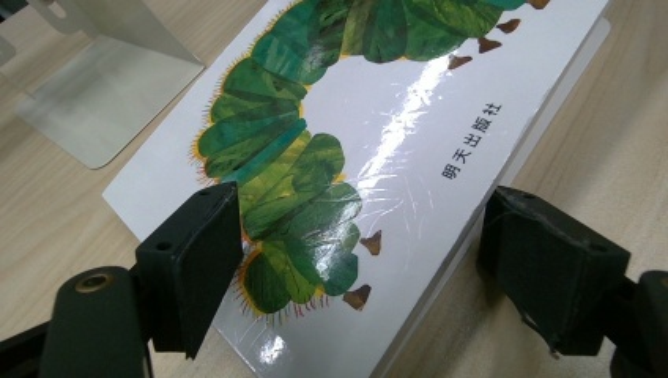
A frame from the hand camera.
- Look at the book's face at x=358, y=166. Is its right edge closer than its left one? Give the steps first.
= Normal (right, down, forward): x=-0.29, y=-0.39, z=-0.87
Result: Yes.
